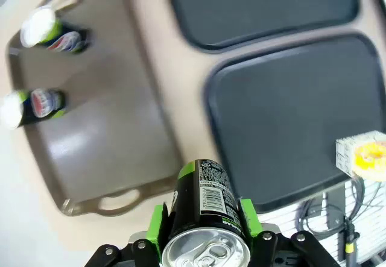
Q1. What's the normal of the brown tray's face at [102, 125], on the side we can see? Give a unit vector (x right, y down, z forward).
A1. (-0.07, 0.21, -0.98)

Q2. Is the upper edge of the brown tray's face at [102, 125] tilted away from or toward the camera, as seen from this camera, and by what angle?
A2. toward the camera by 11 deg

